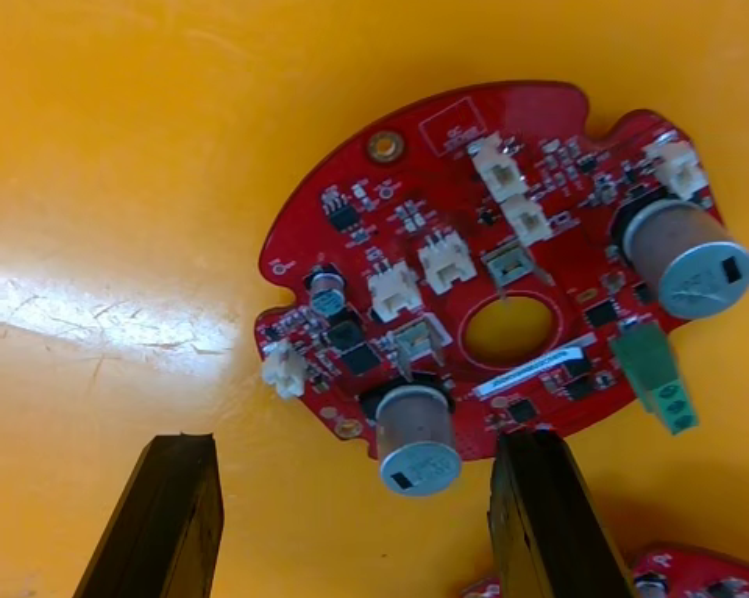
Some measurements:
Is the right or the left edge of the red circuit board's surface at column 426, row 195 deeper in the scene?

the right edge

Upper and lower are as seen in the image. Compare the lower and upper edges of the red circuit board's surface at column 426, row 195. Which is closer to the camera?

the upper edge

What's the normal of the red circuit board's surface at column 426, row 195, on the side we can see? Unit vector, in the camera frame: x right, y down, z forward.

(0.07, 0.64, -0.77)

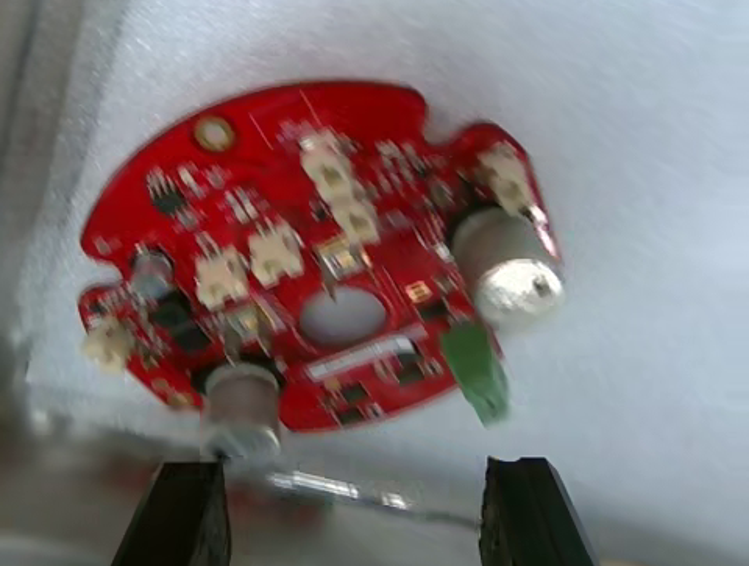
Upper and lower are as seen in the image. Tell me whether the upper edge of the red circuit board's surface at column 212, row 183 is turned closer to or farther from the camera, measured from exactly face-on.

closer to the camera

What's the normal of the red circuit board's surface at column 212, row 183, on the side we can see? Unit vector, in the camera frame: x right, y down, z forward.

(0.14, 0.69, -0.71)

